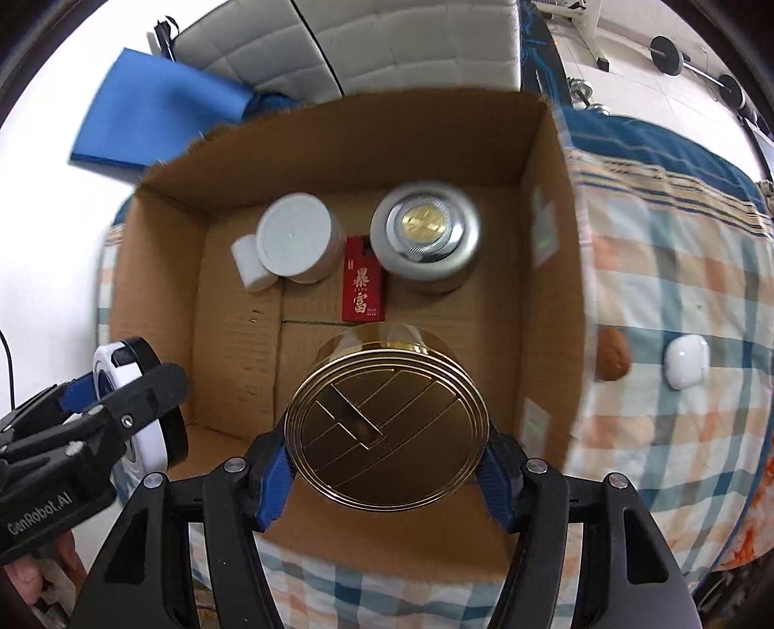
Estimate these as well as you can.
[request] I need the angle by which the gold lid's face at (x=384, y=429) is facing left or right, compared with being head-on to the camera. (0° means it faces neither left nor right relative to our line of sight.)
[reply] 2 degrees left
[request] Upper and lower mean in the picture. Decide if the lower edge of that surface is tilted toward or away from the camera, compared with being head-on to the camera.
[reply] away
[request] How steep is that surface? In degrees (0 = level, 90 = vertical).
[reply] 15 degrees
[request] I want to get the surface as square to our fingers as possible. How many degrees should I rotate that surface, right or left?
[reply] turn it 2 degrees right
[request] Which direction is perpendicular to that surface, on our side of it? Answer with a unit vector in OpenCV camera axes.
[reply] [-0.02, 0.08, -1.00]
